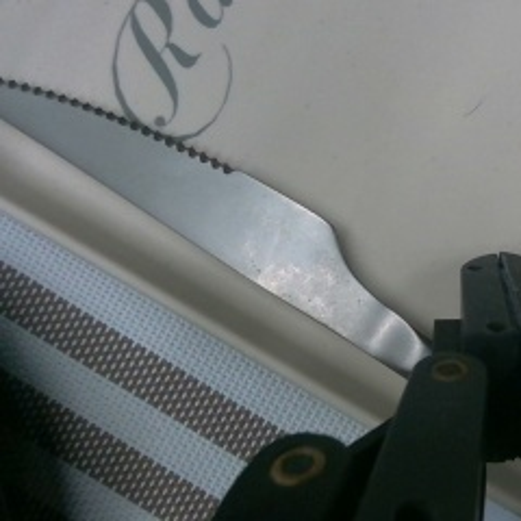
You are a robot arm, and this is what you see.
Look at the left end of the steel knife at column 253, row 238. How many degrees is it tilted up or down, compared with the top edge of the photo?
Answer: 33° up
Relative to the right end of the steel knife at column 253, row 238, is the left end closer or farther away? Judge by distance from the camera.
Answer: Farther away
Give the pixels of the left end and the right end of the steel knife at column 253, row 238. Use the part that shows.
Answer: column 7, row 77 and column 428, row 353
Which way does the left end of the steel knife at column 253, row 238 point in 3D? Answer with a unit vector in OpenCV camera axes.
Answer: (-0.76, -0.55, 0.34)
